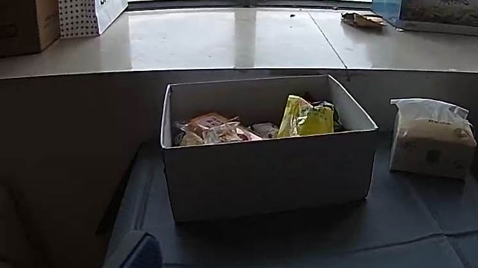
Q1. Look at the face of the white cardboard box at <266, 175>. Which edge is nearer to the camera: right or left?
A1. left

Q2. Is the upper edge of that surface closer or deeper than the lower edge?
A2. closer

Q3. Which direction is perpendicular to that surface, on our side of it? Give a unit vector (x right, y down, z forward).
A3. [0.13, 0.48, -0.87]

